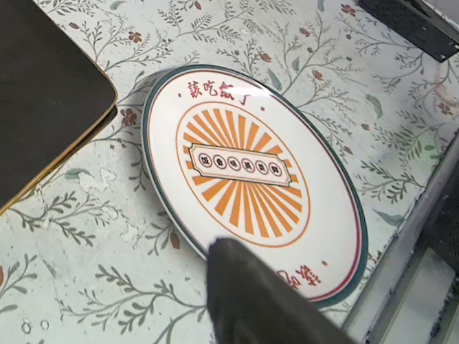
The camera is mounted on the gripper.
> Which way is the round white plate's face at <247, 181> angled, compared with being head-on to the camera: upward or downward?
upward
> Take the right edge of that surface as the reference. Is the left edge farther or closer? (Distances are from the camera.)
closer
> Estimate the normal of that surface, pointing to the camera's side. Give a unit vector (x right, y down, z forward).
x=0.53, y=-0.44, z=-0.72
